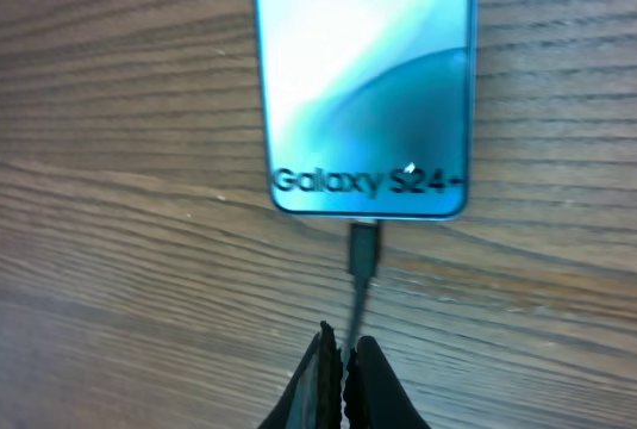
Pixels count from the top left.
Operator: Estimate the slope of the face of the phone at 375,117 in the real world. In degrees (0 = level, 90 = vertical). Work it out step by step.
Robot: Normal (right, down, forward): (-0.28, 0.29, -0.92)
Up: (-0.31, 0.24, -0.92)
Result: 3 deg.
